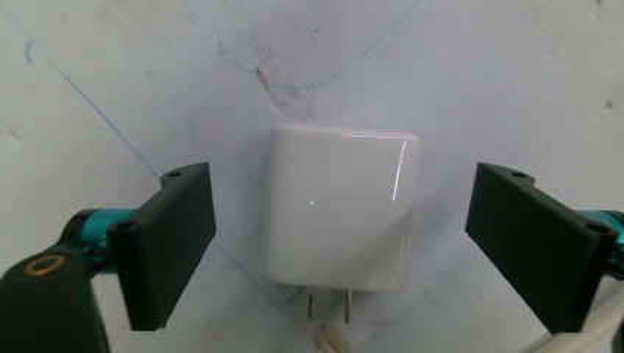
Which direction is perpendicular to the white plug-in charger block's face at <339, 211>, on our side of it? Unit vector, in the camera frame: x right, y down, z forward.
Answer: x=-0.03, y=-0.02, z=-1.00
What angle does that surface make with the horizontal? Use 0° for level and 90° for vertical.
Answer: 1°
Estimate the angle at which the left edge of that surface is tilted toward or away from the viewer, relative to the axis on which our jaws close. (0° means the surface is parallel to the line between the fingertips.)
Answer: away by 2°
